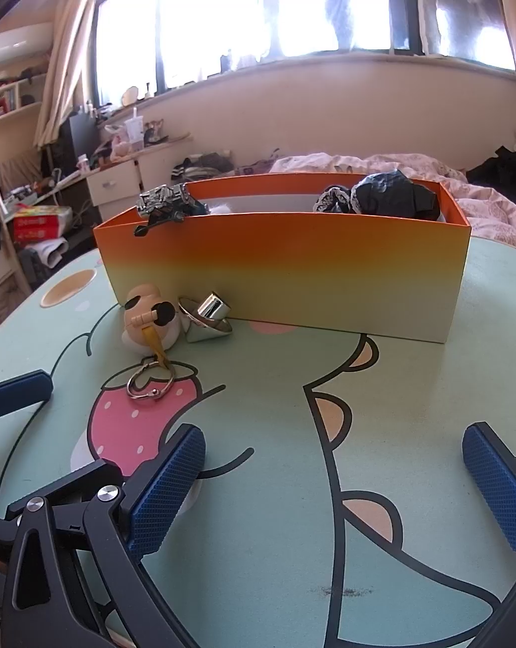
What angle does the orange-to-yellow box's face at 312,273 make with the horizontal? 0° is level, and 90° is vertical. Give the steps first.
Normal (right, down, forward): x=-0.36, y=0.61, z=-0.70
Up: x=-0.16, y=-0.79, z=-0.59
Result: 89 degrees

